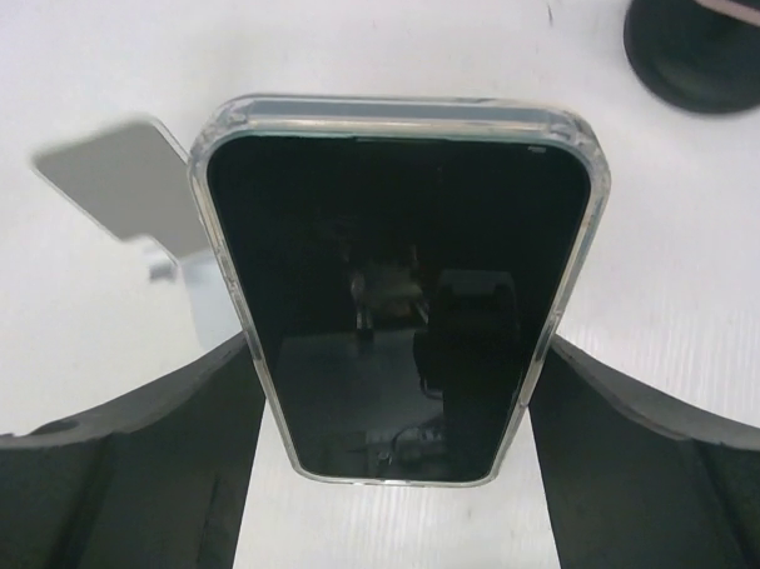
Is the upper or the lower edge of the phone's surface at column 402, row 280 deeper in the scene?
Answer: lower
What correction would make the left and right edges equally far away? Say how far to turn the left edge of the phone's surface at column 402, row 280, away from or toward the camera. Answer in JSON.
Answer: {"turn": "toward", "degrees": 2}
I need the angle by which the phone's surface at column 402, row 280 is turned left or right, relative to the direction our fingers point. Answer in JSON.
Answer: {"direction": "left", "degrees": 1}
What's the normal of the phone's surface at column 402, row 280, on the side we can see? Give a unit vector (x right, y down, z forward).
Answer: (-0.05, 0.73, -0.68)
